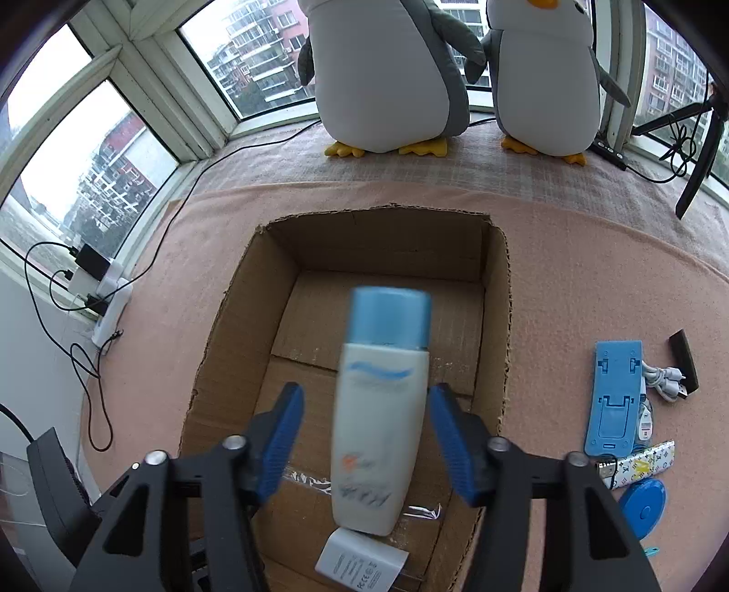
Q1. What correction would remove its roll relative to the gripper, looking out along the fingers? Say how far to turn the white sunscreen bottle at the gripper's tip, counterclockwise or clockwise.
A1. Turn it counterclockwise by 4 deg

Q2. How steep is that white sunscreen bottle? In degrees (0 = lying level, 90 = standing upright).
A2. 6 deg

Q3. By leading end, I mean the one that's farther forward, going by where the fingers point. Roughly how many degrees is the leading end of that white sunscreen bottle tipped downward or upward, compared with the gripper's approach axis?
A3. Upward by 59 deg

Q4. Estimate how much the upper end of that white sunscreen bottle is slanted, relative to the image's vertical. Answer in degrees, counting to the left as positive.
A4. -4

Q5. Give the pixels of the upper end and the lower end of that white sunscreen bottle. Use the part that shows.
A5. (385,287) and (368,534)

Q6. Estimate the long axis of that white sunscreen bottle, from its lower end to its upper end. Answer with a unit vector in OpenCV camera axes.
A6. [0.07, -0.94, 0.35]

